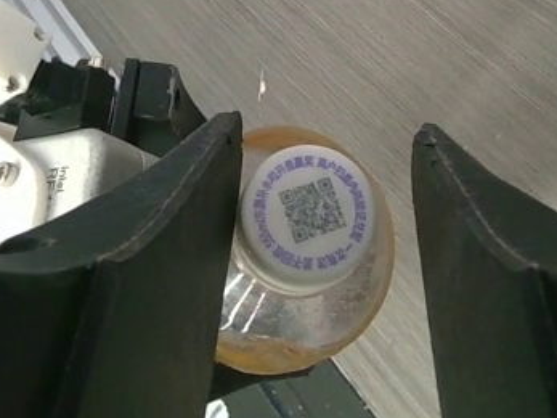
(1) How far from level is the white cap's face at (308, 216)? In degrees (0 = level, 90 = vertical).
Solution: 42 degrees
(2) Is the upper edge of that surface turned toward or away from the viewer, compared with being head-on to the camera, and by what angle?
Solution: away from the viewer by 6 degrees
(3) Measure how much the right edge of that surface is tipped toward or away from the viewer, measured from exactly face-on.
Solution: away from the viewer by 5 degrees
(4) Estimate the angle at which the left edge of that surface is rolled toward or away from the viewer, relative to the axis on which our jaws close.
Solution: toward the viewer by 7 degrees
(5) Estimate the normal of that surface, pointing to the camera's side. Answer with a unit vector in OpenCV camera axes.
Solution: [0.05, -0.12, -0.99]
